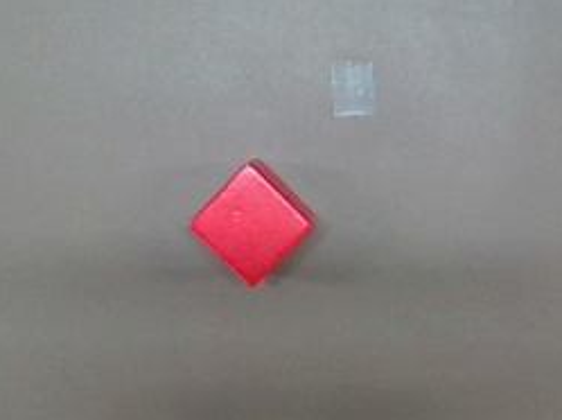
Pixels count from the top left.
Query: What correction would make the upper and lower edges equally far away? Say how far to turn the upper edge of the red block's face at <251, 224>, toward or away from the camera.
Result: Turn it away from the camera by 7 degrees
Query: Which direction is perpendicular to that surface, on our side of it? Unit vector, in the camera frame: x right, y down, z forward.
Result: (-0.02, 0.10, -0.99)
